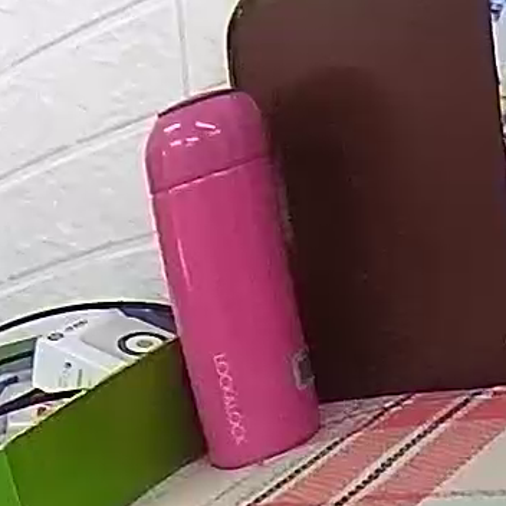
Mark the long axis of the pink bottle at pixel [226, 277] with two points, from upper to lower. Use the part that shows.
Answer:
[206, 92] and [261, 462]
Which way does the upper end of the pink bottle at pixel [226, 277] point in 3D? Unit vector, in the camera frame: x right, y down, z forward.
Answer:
x=-0.21, y=-0.98, z=-0.04
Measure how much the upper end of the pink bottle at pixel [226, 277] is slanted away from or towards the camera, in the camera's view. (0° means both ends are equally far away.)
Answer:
3 degrees towards the camera
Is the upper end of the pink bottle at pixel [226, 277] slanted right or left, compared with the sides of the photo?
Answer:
left
